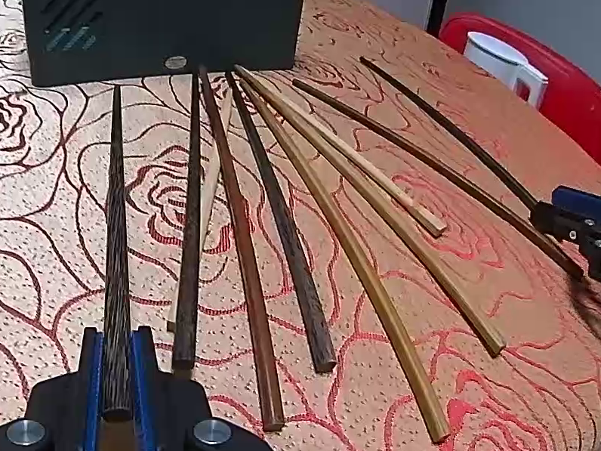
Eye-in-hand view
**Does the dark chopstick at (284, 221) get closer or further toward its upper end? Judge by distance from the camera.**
further

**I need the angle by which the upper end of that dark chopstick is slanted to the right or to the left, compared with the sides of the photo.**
left by 19 degrees

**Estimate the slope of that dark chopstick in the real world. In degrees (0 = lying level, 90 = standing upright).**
0 degrees

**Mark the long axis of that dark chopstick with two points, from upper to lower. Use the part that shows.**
(227, 73) and (327, 372)

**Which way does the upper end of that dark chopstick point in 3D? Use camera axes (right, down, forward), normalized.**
x=-0.26, y=-0.68, z=0.69

